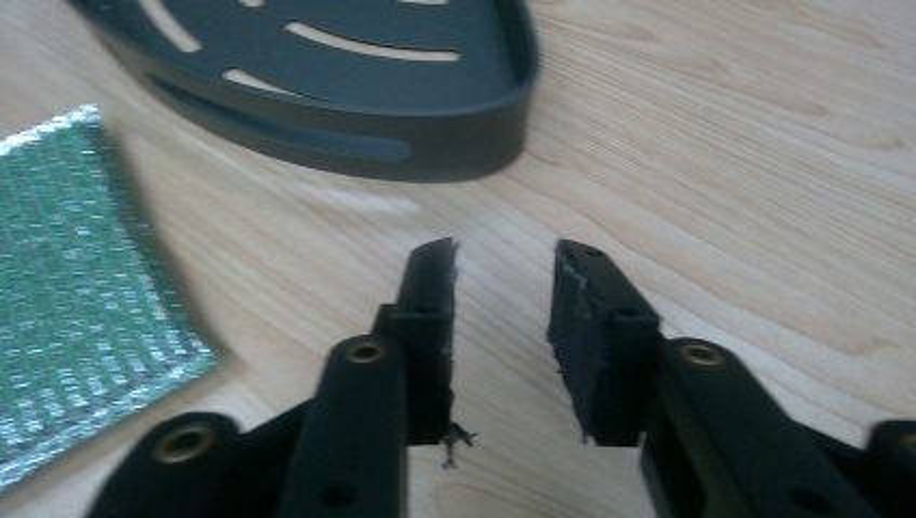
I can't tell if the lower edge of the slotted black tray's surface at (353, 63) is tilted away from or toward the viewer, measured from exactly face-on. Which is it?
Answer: toward the viewer
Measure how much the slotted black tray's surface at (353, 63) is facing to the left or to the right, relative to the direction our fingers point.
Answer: 1 degree to the left
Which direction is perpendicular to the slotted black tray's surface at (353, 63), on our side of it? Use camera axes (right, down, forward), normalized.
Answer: [0.00, -0.42, -0.91]
